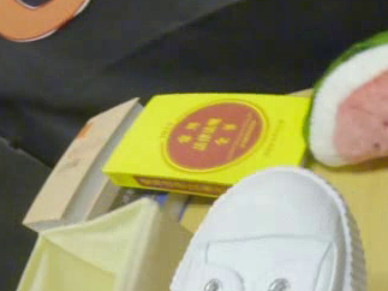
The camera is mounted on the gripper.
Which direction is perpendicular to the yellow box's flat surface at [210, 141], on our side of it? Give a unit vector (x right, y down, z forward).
[-0.35, -0.63, -0.69]
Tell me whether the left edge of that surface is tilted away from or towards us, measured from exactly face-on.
Away from us.
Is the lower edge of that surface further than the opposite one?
No.
